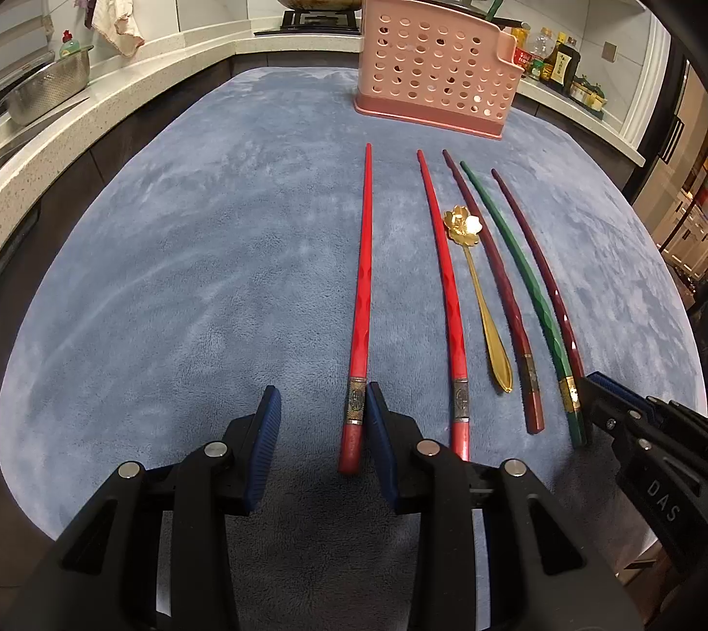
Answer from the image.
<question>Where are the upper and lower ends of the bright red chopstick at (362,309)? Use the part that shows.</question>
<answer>(368,143) and (347,474)</answer>
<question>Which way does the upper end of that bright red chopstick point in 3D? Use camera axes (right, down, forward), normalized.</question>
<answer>(0.07, -0.86, 0.50)</answer>
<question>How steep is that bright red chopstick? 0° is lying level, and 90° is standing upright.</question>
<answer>0 degrees.</answer>
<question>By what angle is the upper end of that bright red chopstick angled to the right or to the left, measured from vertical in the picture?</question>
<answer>4 degrees right.</answer>
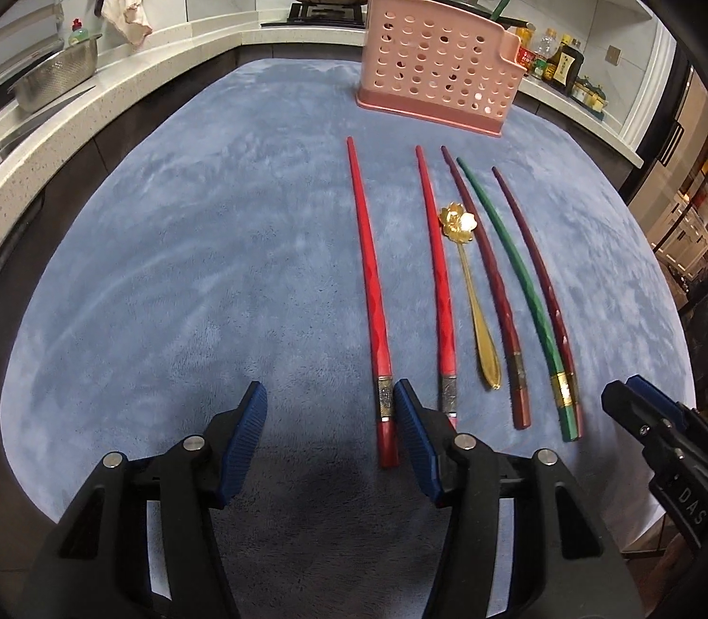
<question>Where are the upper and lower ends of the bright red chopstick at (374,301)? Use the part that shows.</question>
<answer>(349,136) and (388,468)</answer>
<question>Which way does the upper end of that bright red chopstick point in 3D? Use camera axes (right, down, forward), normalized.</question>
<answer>(-0.07, -0.88, 0.47)</answer>
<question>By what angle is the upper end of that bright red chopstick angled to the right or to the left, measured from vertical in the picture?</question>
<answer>7 degrees left.</answer>
